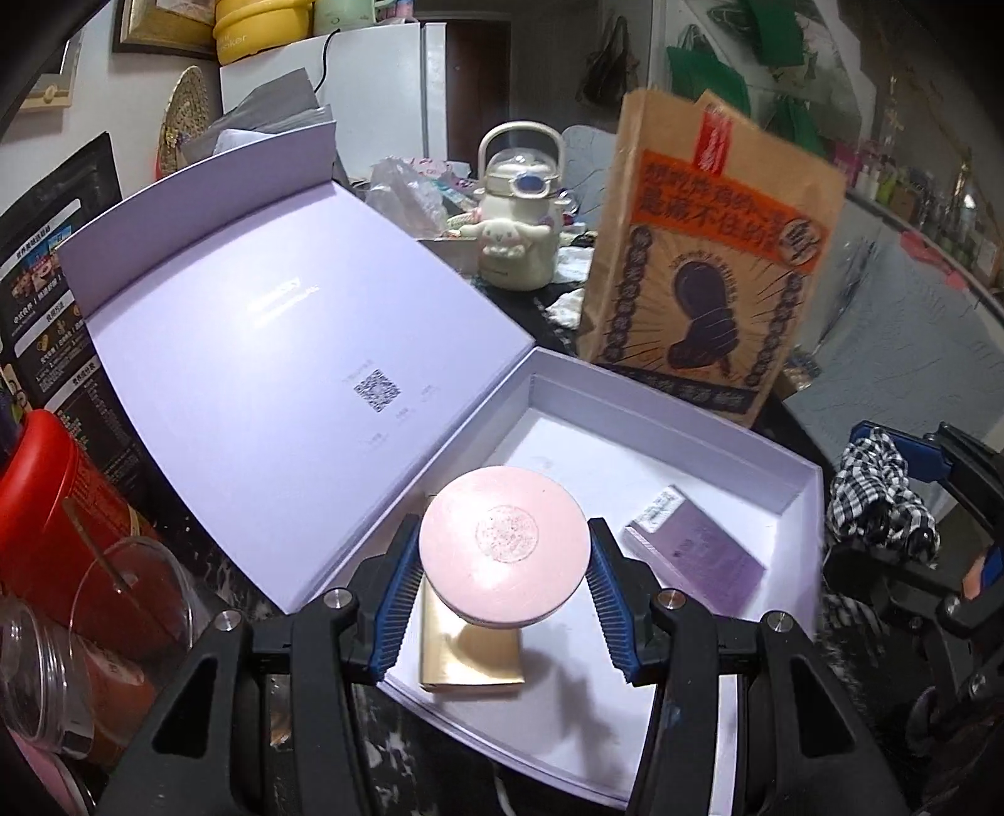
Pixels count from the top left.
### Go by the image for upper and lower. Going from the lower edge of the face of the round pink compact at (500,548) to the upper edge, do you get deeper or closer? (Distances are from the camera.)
deeper

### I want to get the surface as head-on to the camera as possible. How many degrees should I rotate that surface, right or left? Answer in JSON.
{"turn": "none", "degrees": 0}

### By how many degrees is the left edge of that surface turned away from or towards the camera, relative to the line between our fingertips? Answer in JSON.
{"direction": "away", "degrees": 1}

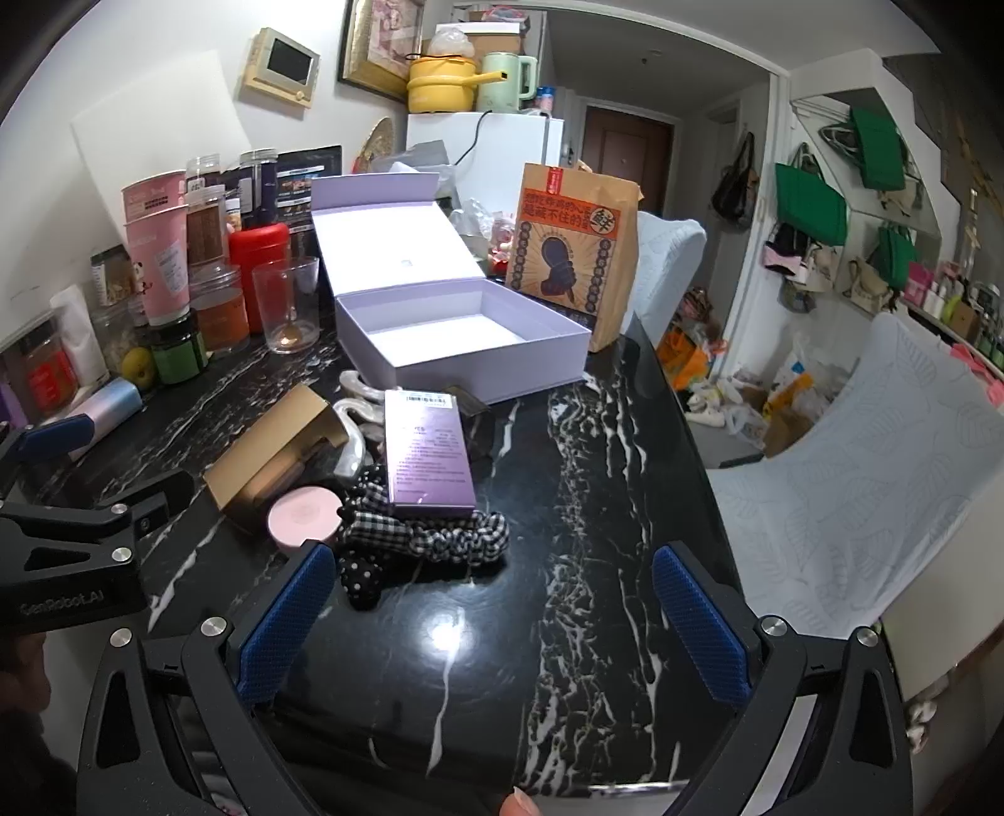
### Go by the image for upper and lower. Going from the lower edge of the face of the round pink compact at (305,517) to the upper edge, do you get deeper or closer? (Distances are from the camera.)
deeper

